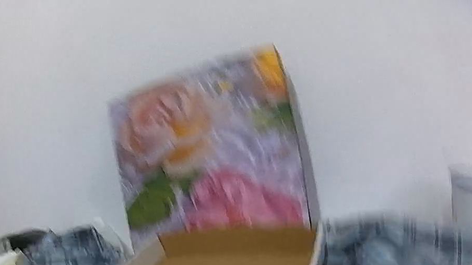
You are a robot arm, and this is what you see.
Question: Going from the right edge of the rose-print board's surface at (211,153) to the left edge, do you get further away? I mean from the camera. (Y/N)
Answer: Y

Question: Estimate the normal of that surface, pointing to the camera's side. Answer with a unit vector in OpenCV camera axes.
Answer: x=-0.34, y=-0.19, z=-0.92

